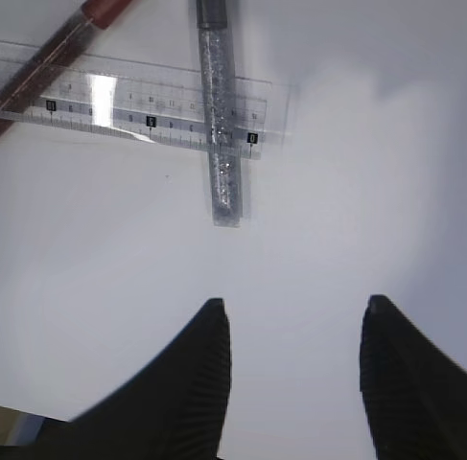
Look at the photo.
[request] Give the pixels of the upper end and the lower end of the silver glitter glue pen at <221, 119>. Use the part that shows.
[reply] <214, 0> and <227, 227>
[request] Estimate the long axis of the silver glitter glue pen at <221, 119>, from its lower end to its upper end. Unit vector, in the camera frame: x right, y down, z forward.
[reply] [-0.05, -0.93, -0.36]
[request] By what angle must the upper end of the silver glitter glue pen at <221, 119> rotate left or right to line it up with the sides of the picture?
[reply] turn it 3° right
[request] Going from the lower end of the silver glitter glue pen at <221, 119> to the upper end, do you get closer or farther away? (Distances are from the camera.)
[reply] closer
